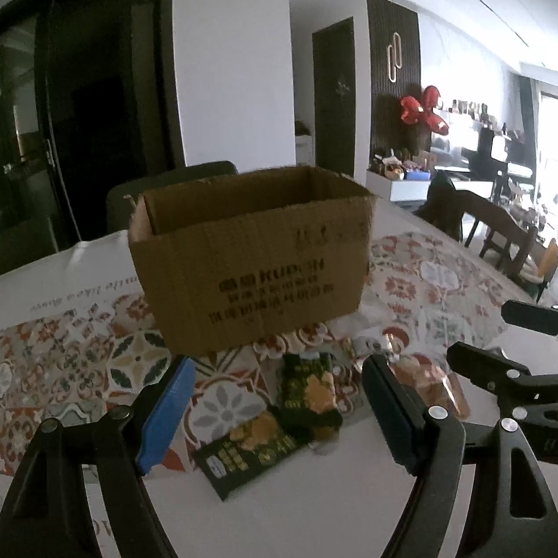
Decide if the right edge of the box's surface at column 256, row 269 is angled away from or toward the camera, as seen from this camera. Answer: Away
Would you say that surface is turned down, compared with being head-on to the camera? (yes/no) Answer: Yes
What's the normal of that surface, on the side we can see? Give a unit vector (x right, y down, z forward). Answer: [0.34, 0.56, -0.75]
